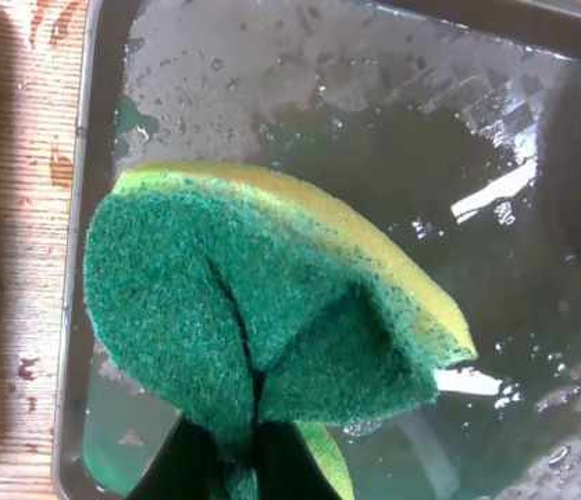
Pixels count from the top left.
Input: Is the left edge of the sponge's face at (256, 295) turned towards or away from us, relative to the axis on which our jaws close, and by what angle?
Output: 4° away from us.
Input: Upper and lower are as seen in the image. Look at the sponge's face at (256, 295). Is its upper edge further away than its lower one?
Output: No.
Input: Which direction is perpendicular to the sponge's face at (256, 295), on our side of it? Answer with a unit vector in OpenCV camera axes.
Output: [0.04, 0.13, -0.99]
